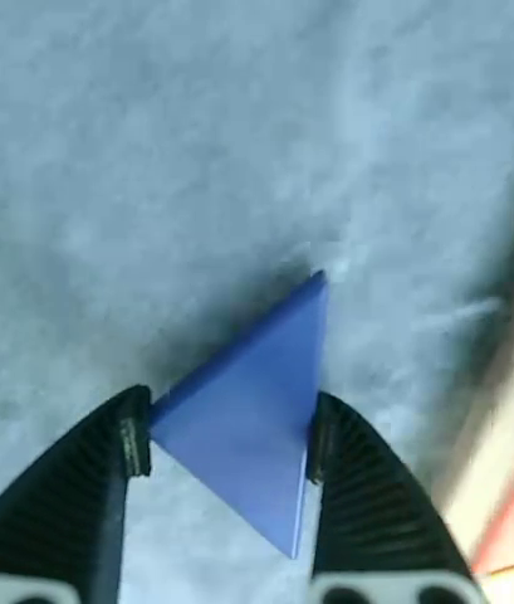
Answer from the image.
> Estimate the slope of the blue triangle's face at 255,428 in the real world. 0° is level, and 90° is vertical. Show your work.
Normal (right, down, forward): [0.03, 0.43, -0.90]
Up: [-0.06, 0.47, -0.88]
Result: 5 degrees.
